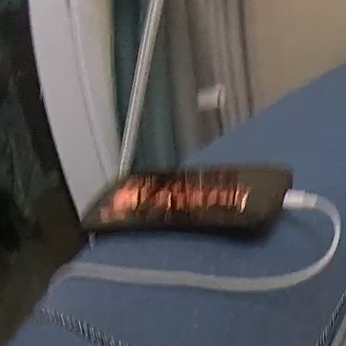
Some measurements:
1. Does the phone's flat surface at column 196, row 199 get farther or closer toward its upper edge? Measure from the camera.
farther
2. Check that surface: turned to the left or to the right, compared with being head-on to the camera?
to the left
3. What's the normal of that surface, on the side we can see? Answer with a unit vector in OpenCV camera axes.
[-0.23, -0.86, -0.45]
